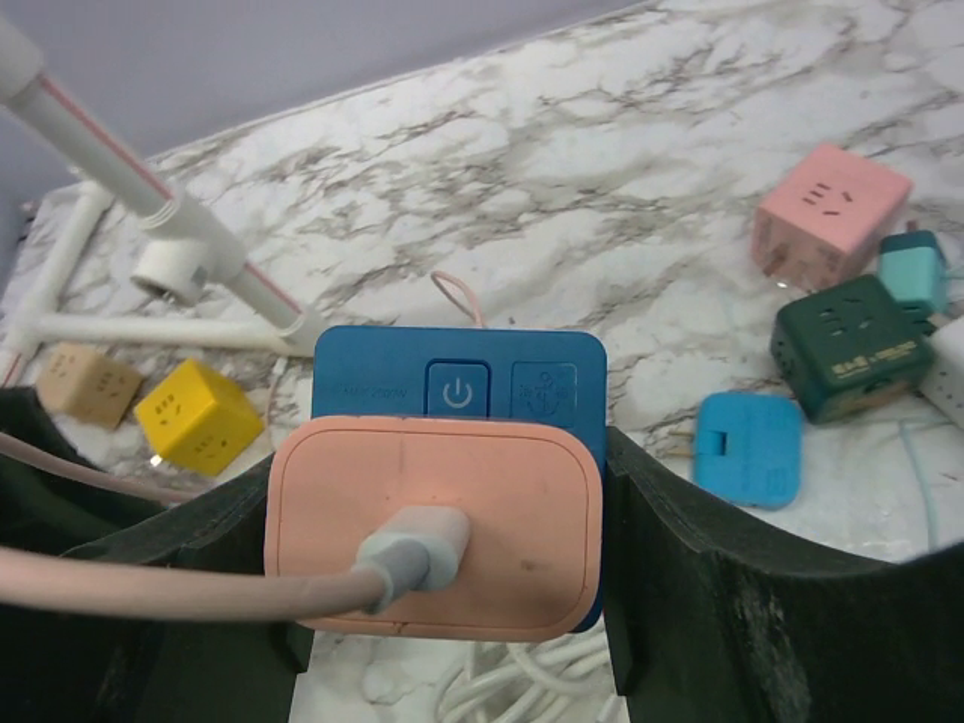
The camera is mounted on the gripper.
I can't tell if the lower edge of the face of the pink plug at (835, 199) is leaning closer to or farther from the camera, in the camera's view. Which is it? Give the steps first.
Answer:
Normal (right, down, forward): x=-0.32, y=-0.41, z=-0.86
Result: Closer
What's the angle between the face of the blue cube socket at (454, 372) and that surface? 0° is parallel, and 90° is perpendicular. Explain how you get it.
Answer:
Normal (right, down, forward): x=-0.03, y=-0.14, z=-0.99
Other normal: x=-0.32, y=-0.41, z=-0.86
Result: 24 degrees
